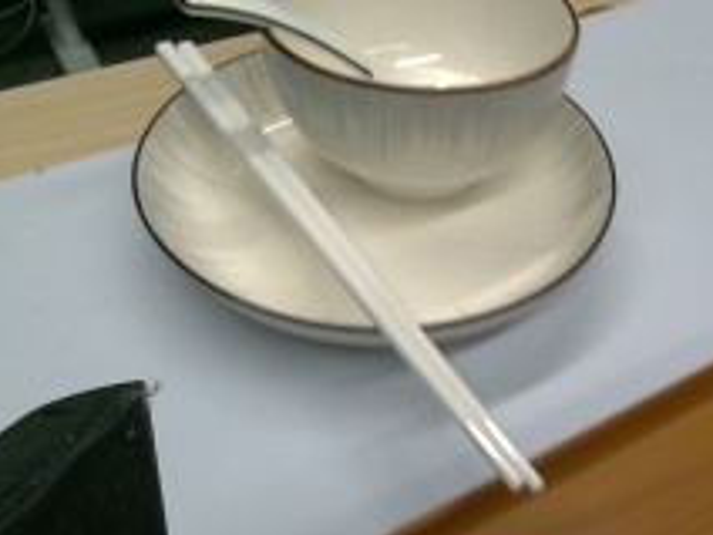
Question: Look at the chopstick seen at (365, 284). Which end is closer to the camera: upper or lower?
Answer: Lower

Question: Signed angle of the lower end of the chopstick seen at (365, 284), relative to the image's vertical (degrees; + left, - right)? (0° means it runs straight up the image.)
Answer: -39

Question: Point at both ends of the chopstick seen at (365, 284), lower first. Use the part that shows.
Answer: (535, 495) and (167, 38)

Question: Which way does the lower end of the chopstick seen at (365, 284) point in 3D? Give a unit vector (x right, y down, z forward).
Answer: [0.49, 0.61, -0.62]

